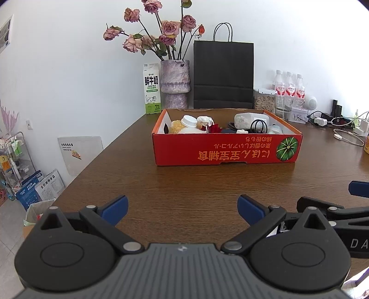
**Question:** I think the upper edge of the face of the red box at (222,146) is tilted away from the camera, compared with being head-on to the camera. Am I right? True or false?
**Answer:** False

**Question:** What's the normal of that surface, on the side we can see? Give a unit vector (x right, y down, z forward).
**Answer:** (-0.01, 0.48, -0.88)

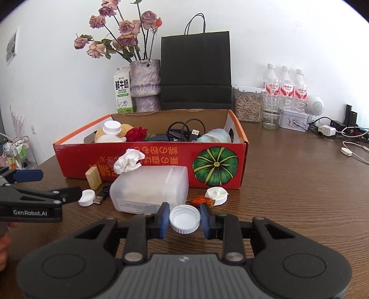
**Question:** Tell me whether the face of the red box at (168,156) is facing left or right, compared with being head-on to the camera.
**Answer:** Left

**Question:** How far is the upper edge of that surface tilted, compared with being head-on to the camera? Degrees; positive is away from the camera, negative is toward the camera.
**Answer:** -29

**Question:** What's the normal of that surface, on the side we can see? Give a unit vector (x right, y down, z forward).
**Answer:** (-0.14, 0.44, -0.89)

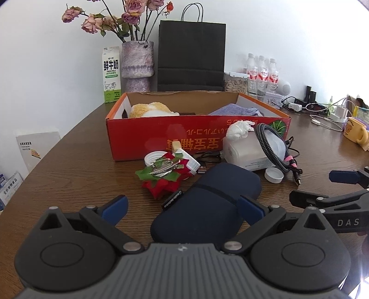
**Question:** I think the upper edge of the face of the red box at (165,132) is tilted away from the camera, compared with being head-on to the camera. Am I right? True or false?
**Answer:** False

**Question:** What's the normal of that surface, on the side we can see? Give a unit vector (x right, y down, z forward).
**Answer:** (0.19, 0.51, -0.84)

